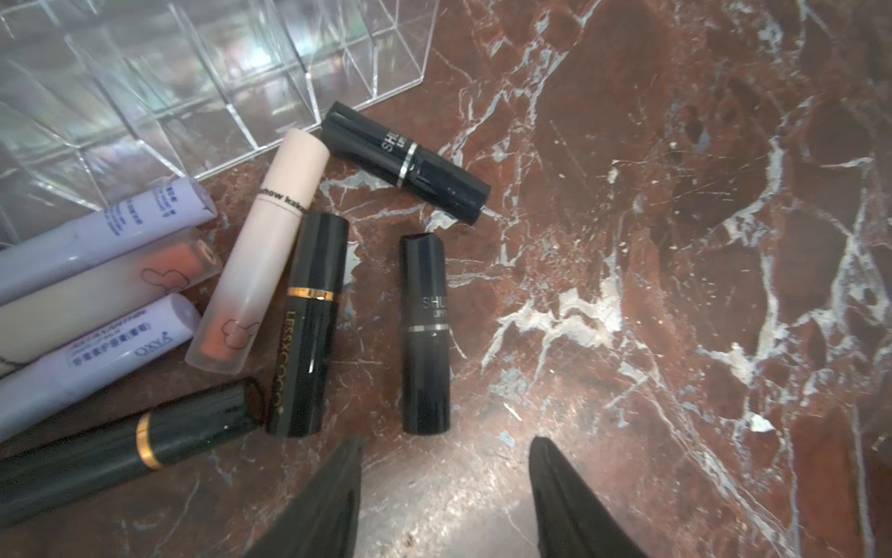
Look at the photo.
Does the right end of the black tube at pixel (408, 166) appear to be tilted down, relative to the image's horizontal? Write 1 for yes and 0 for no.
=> 1
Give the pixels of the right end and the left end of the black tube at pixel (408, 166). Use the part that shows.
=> (483, 207) and (323, 119)
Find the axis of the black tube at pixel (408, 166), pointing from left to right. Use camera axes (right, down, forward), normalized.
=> (0.89, 0.41, 0.19)
